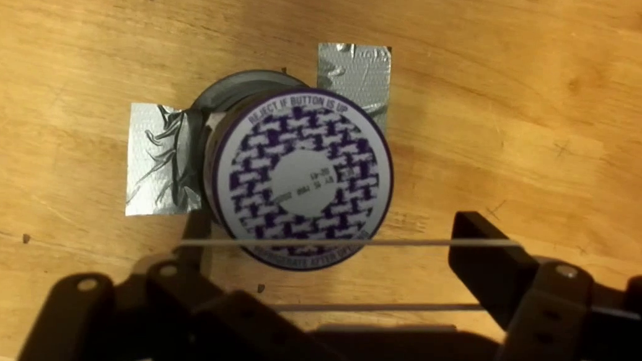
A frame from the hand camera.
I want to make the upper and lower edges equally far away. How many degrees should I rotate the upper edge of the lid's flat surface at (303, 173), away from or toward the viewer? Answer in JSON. {"turn": "away", "degrees": 6}
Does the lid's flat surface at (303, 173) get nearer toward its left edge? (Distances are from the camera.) Yes
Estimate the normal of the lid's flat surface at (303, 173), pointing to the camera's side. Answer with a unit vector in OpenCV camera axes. (0.26, 0.11, -0.96)
